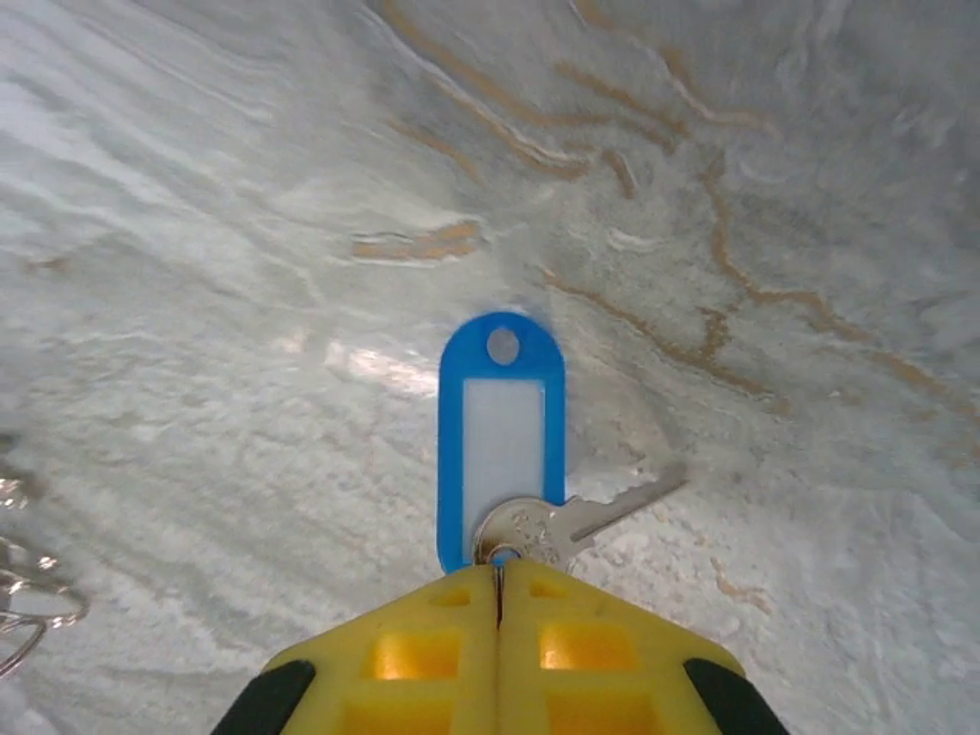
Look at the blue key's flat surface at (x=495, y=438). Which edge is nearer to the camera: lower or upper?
the upper edge
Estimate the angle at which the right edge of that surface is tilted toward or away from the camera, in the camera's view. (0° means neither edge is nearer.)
4 degrees toward the camera
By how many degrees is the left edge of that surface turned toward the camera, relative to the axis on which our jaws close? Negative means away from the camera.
-4
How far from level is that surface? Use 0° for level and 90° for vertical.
10 degrees
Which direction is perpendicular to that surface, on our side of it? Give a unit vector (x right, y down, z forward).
x=-0.08, y=0.24, z=-0.97
